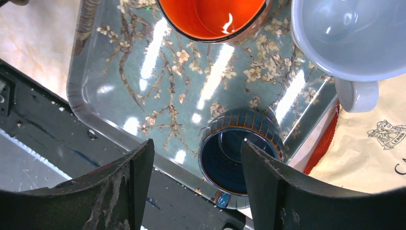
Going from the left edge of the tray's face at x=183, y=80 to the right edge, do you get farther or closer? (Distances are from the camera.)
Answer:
Closer
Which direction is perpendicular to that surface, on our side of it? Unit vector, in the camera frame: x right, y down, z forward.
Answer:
[-0.29, 0.27, -0.92]
